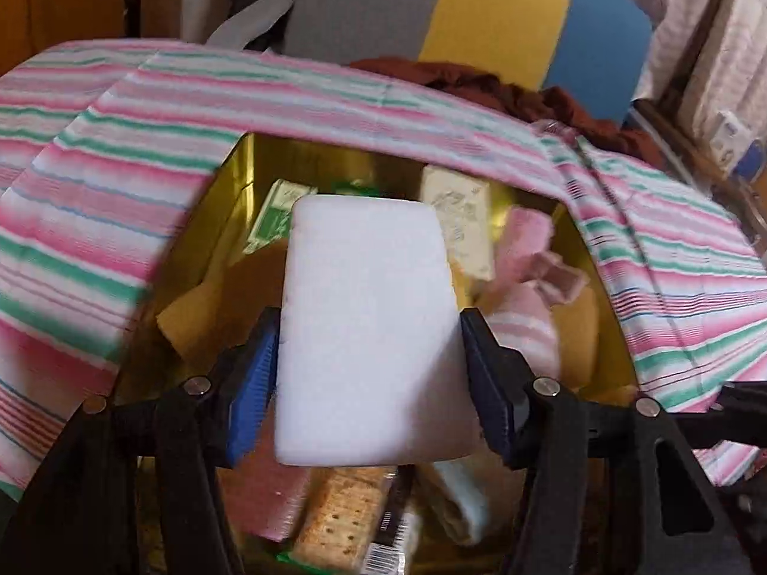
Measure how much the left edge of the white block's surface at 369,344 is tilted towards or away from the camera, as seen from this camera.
8° towards
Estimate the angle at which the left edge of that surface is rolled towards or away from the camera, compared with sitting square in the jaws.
7° towards
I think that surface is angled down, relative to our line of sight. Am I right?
no
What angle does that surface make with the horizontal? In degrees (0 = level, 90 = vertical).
7°
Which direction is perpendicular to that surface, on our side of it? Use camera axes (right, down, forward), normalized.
(0.16, -0.49, -0.86)
